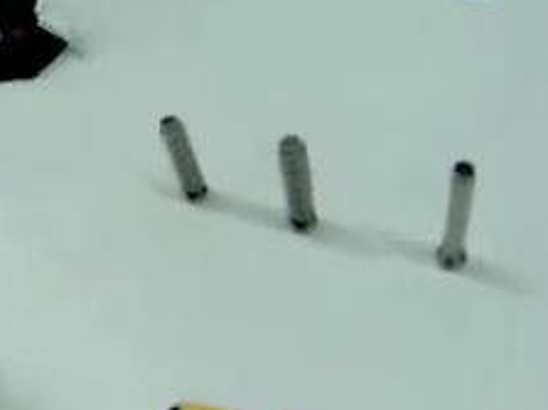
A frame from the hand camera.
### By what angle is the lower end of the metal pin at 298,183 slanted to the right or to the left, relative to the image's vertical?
To the right by 8 degrees

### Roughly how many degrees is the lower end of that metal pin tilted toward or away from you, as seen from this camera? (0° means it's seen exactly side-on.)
Away from me by 44 degrees

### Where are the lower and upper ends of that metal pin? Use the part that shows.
304,231 and 290,135

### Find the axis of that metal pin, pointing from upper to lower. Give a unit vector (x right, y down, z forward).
x=0.14, y=0.69, z=0.71

